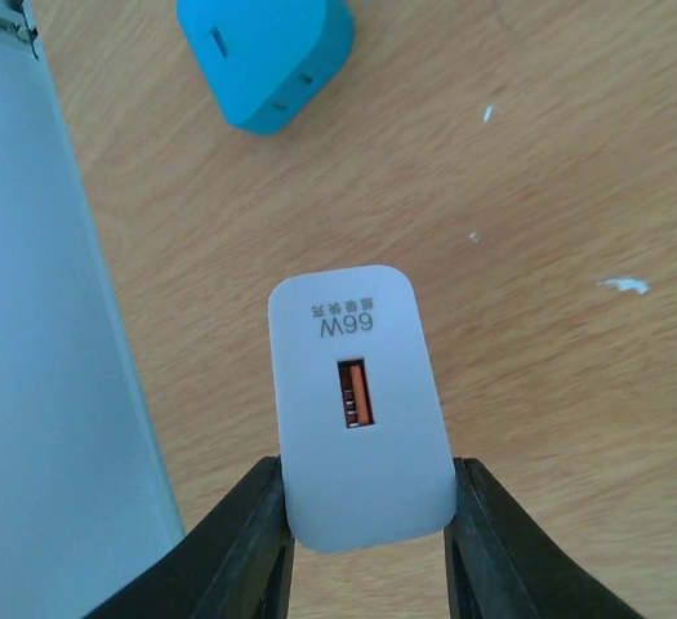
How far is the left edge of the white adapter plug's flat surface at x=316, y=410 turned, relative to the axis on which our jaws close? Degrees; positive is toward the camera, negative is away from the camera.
6

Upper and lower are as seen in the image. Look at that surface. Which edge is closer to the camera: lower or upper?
the lower edge

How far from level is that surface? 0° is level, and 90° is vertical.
44 degrees

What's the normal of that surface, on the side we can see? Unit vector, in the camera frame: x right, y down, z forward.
x=0.04, y=-0.36, z=-0.93

